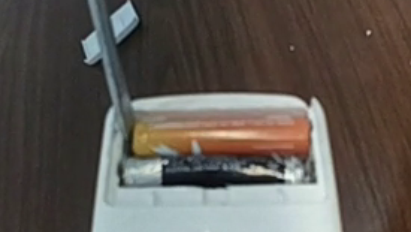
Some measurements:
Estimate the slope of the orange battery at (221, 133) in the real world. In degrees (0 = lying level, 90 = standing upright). 30 degrees
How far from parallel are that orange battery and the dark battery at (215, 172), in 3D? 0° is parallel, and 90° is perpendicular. 0 degrees
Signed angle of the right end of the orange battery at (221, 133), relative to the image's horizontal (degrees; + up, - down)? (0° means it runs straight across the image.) 1
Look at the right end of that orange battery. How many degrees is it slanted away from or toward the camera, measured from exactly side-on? toward by 1 degree
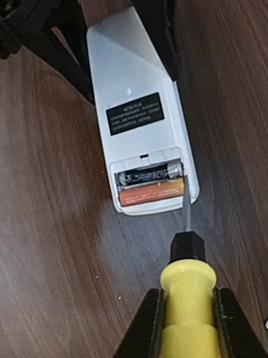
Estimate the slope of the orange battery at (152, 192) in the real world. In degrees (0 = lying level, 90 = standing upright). 31 degrees
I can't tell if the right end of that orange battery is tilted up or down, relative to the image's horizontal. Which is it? up
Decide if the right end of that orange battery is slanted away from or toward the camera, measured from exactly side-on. toward
